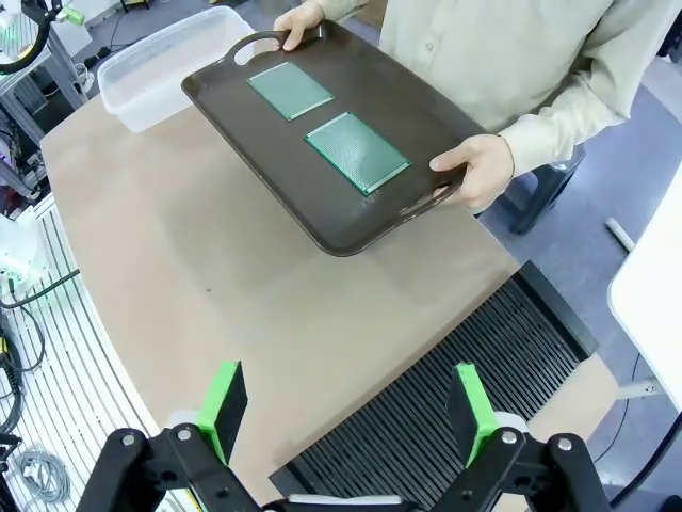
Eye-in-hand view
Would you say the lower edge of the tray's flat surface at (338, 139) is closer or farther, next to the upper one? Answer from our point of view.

closer

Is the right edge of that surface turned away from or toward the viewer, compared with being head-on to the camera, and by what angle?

2° away

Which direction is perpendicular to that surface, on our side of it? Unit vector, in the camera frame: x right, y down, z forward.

x=0.03, y=-0.41, z=-0.91

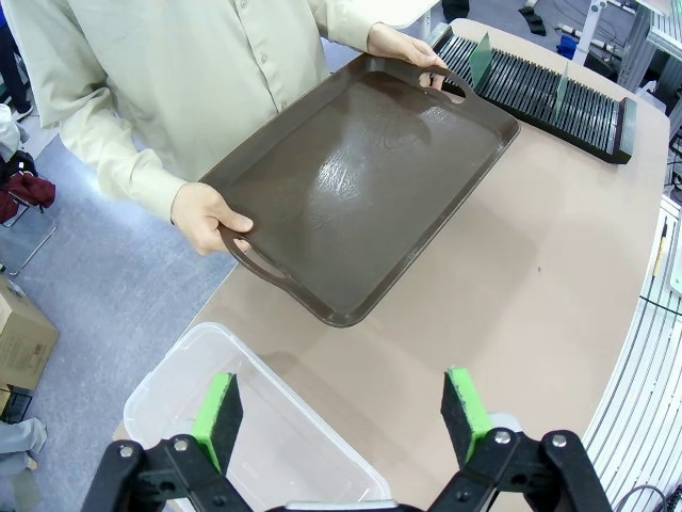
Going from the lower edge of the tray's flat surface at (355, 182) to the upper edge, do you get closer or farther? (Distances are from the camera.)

farther

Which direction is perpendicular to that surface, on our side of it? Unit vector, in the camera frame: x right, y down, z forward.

x=-0.14, y=-0.42, z=-0.89

